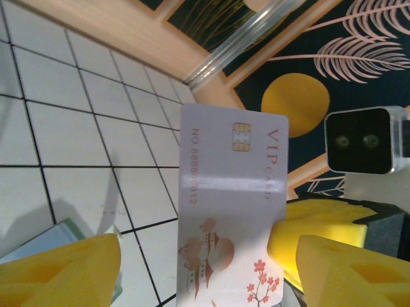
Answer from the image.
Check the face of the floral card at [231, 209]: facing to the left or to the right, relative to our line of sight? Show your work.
Normal (right, down, forward): [0.40, 0.03, -0.92]
Result: right
